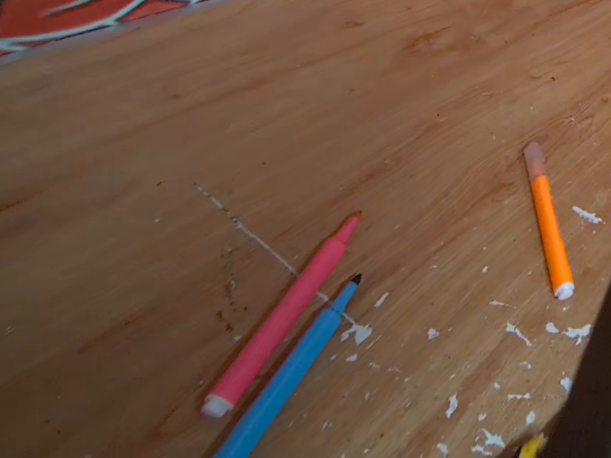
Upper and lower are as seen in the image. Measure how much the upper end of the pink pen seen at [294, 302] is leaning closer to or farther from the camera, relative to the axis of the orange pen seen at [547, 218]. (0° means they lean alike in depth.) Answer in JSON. {"direction": "closer", "degrees": 9}
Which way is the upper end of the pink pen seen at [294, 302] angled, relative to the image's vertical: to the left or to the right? right
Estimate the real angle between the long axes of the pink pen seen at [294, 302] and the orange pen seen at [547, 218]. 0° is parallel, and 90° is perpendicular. 31°
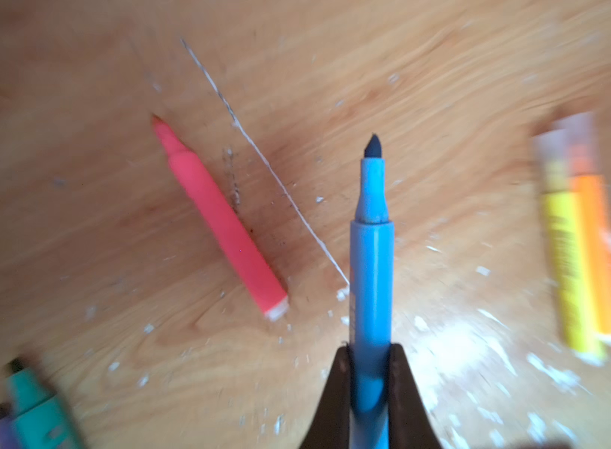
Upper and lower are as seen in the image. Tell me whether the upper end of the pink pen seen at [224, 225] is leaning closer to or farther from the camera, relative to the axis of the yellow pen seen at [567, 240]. farther
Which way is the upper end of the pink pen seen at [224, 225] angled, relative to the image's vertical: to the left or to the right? left
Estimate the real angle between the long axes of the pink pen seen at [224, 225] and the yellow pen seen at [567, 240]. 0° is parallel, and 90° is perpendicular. 24°
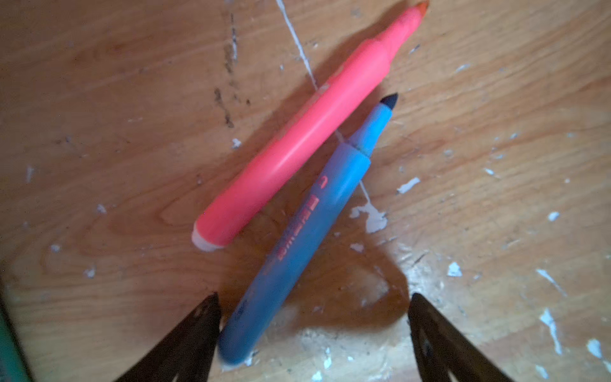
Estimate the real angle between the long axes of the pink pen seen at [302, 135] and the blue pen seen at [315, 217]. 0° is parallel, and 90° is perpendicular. 12°
